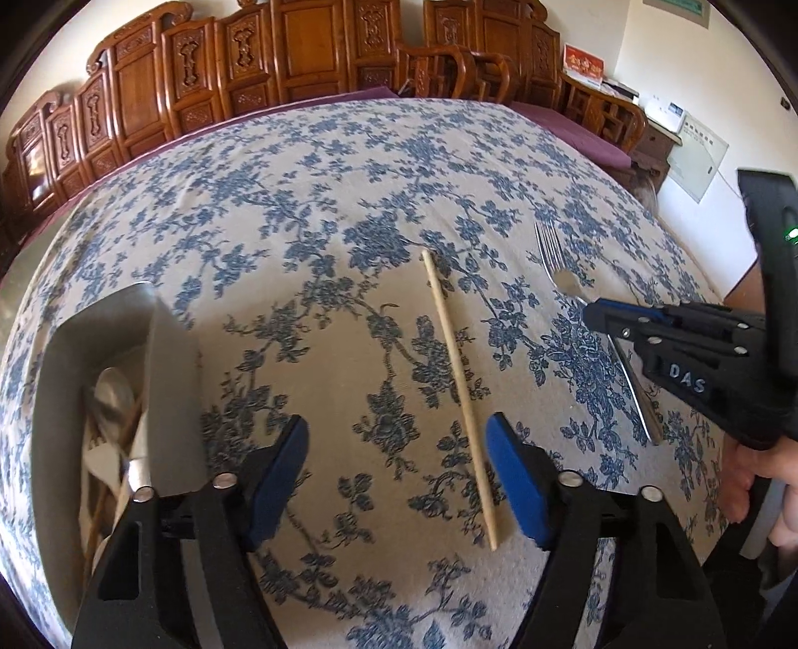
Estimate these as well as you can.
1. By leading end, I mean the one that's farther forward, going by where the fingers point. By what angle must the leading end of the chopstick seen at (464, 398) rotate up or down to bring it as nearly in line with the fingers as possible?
Turn it down by 43 deg
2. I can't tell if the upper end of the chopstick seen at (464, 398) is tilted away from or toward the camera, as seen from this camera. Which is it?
Away from the camera
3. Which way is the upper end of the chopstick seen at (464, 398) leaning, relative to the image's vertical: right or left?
Left
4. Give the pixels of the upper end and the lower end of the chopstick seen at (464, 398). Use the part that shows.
(424, 247) and (495, 550)
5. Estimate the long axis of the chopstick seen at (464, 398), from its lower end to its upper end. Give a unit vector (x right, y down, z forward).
x=-0.14, y=-0.82, z=0.56
